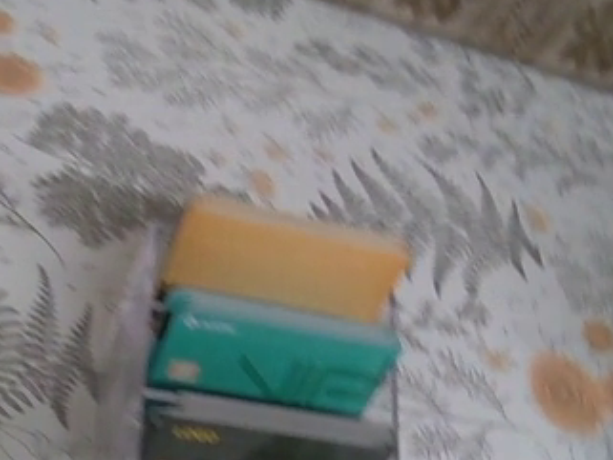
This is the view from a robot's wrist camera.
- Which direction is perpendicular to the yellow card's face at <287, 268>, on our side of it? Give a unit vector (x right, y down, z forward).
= (0.34, 0.31, -0.89)
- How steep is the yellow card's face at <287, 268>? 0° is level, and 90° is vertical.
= 57°.
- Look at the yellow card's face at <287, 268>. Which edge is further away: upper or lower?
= Lower.
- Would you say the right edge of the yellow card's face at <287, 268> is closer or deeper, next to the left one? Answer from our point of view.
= Deeper.
